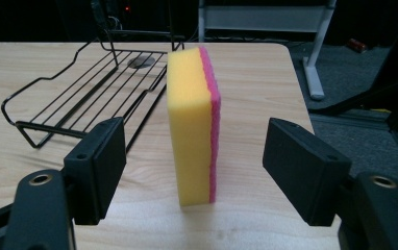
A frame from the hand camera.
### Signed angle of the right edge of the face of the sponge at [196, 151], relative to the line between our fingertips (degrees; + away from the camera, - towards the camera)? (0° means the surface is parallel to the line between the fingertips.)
1

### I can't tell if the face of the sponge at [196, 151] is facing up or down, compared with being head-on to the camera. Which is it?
down

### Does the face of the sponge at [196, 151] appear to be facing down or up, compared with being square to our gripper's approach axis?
down

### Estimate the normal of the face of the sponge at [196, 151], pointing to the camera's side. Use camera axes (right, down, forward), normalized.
(0.09, 0.68, -0.72)

